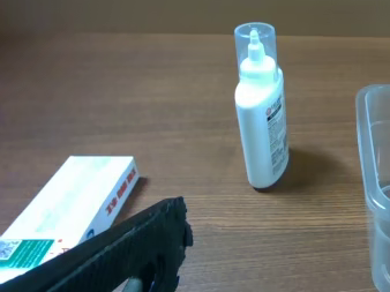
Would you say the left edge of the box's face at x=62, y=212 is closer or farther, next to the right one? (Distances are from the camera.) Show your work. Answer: Normal (right, down, forward): [-0.12, -0.81, -0.57]
Result: Farther
